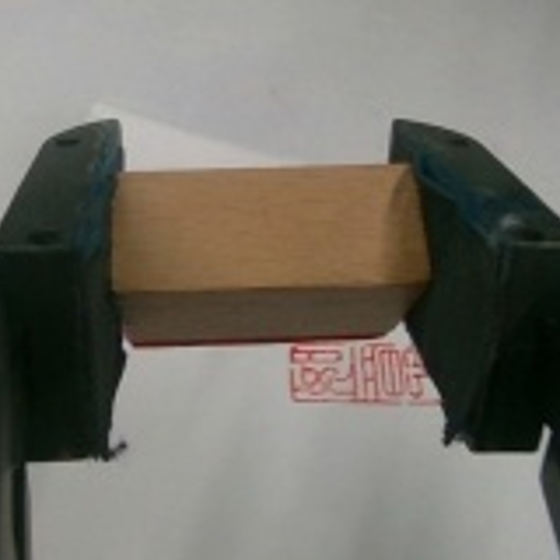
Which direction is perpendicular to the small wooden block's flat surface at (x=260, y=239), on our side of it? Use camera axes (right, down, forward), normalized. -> [0.14, -0.42, -0.90]
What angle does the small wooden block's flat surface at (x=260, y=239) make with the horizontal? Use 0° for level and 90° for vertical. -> 6 deg
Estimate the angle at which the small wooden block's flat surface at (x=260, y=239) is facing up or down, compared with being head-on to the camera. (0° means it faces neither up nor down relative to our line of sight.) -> 28 deg up
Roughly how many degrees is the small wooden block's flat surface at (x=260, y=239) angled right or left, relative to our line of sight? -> 7 deg right
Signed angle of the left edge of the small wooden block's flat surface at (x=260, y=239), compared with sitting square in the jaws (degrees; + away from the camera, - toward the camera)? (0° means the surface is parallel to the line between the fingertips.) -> -4
